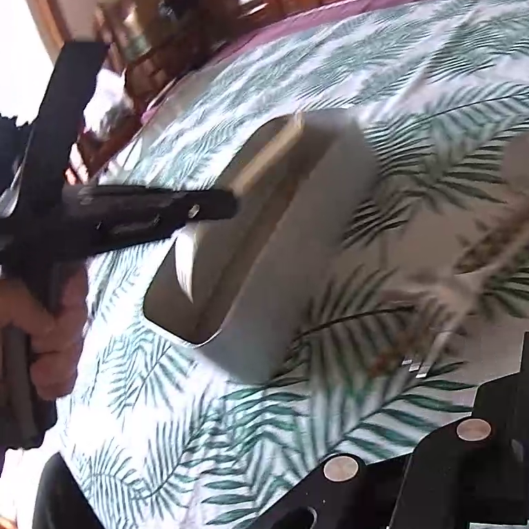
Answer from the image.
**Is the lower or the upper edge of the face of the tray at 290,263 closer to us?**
Upper

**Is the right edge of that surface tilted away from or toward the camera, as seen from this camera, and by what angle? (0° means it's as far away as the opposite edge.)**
44 degrees away

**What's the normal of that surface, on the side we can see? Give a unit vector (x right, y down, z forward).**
(0.65, 0.11, -0.75)

